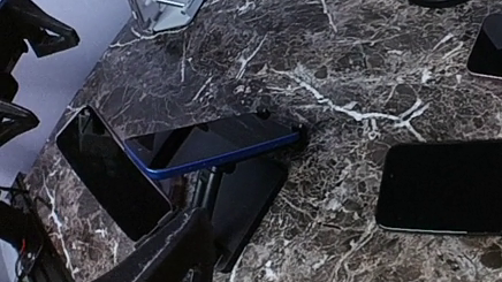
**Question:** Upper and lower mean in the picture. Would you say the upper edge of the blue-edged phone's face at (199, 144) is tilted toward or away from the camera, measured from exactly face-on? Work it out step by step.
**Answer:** Normal (right, down, forward): [0.03, -0.92, -0.39]
Result: away

